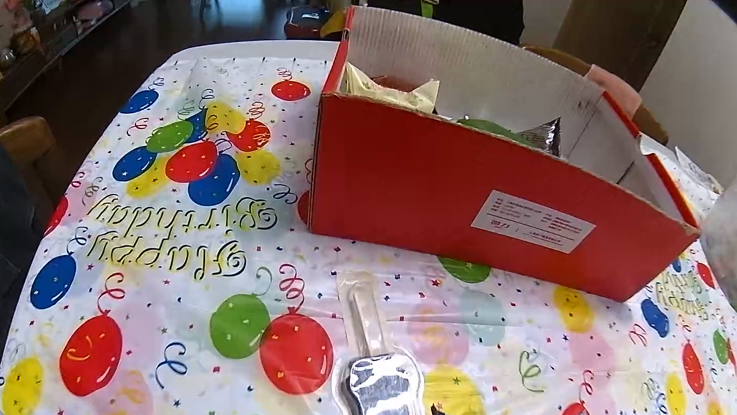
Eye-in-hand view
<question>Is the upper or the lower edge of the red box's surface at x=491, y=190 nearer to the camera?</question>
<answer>upper</answer>
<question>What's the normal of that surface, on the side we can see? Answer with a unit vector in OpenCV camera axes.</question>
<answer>[-0.07, 0.73, -0.68]</answer>
